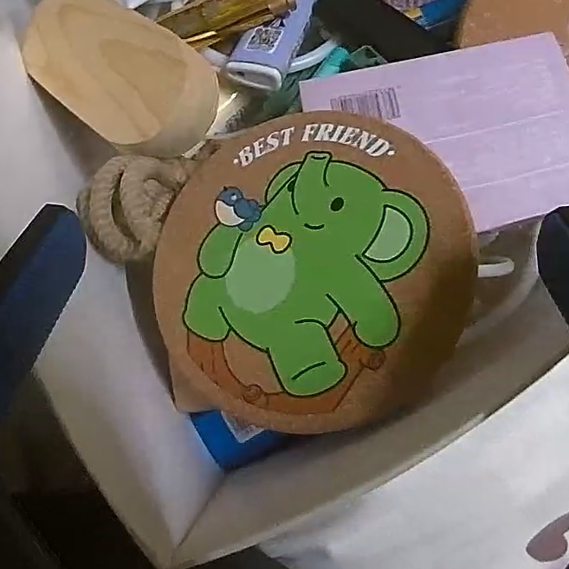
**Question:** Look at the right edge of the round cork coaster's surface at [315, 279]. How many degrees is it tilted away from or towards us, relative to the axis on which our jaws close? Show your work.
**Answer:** Normal (right, down, forward): x=-0.36, y=-0.20, z=-0.91
Line between the fingertips: x=1.00, y=0.01, z=-0.05
Result: Towards by 18 degrees.

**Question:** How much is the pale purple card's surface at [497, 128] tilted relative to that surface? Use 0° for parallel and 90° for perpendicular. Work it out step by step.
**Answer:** Normal (right, down, forward): x=-0.18, y=-0.16, z=-0.97
Other normal: x=-0.36, y=-0.20, z=-0.91
Result: 11 degrees.

